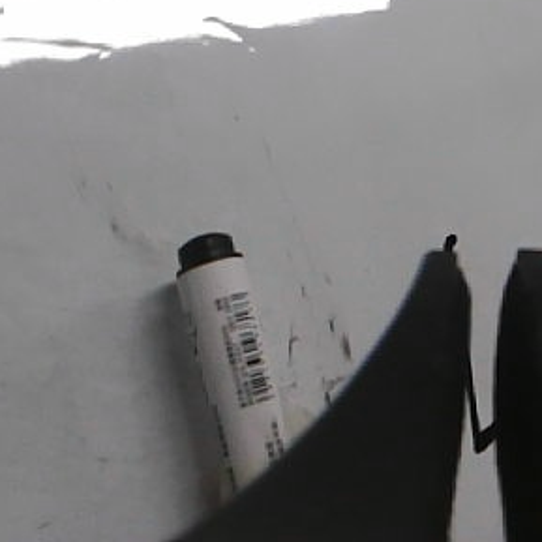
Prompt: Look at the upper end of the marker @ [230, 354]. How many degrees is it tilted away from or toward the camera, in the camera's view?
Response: 0 deg

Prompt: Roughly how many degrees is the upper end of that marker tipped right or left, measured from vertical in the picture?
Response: 16 deg left

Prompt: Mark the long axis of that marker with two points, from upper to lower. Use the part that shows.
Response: [197, 236] and [266, 478]

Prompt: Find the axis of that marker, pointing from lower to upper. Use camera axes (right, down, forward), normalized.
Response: x=-0.31, y=-0.95, z=0.07

